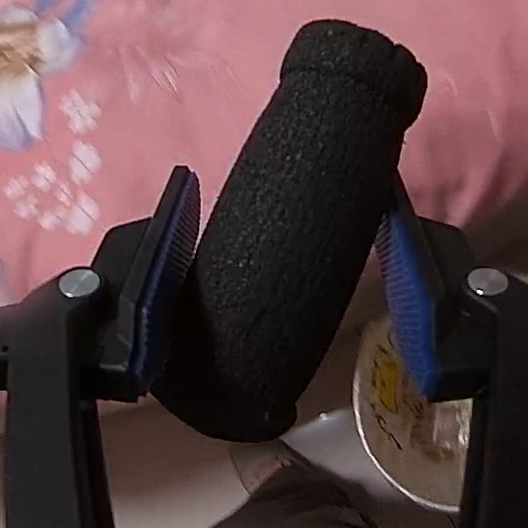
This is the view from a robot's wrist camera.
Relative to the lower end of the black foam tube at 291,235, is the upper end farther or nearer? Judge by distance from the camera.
Farther
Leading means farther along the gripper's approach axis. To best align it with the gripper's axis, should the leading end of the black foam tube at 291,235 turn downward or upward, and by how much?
Turn it downward by 43 deg
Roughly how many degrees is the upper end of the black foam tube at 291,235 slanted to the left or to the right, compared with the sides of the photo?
To the right by 22 deg
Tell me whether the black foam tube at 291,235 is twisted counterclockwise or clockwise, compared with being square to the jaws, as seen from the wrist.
Clockwise
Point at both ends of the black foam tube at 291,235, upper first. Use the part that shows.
369,29 and 205,435
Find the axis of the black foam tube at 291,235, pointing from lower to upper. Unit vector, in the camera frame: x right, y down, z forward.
x=0.37, y=-0.92, z=0.13
